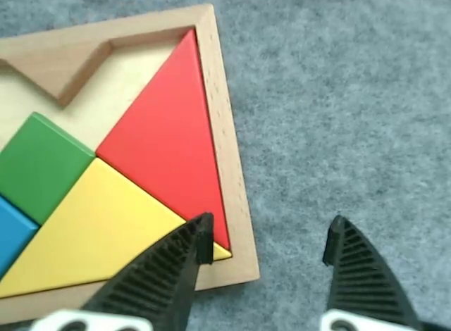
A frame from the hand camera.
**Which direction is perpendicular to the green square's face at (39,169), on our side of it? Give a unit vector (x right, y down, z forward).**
[-0.04, -0.14, -0.99]

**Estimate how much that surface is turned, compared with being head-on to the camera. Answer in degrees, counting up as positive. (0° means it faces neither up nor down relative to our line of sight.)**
9

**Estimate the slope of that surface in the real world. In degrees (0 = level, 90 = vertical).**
1°.

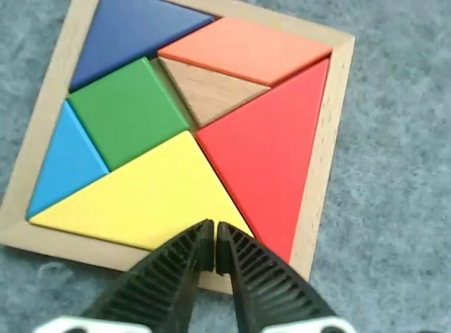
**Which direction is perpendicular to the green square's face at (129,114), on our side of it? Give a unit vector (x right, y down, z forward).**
[0.08, -0.13, -0.99]

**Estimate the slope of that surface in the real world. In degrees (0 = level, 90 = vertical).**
1°.

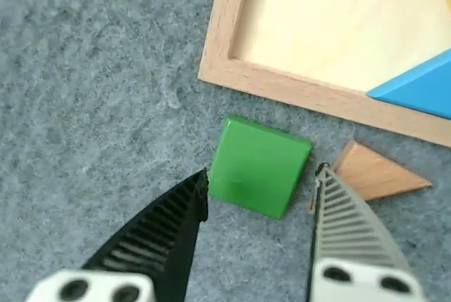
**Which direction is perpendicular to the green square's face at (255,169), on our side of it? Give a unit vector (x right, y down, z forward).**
[-0.13, 0.32, -0.94]

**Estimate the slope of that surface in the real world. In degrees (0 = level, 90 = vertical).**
3°.

